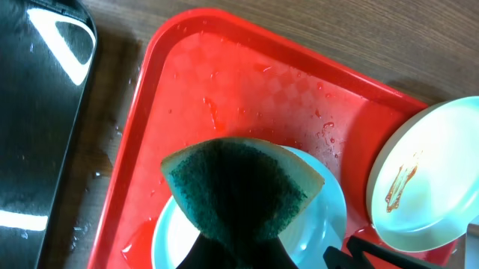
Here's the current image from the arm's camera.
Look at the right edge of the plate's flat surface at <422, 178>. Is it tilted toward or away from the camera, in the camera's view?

Away

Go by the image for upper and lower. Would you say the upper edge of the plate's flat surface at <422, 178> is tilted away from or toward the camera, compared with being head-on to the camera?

Toward

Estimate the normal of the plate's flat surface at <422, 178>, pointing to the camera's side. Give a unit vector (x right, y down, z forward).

x=0.23, y=0.29, z=-0.93

